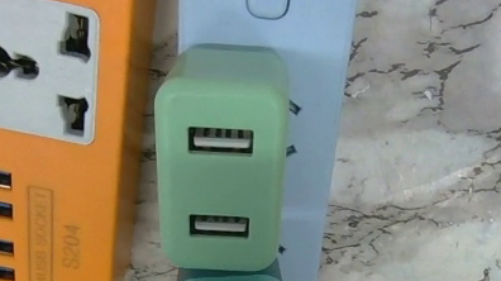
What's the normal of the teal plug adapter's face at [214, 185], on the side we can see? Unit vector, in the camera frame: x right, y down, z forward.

(-0.01, 0.28, -0.96)

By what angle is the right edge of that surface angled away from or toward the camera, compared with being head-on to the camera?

4° toward

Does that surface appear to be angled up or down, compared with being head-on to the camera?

Down

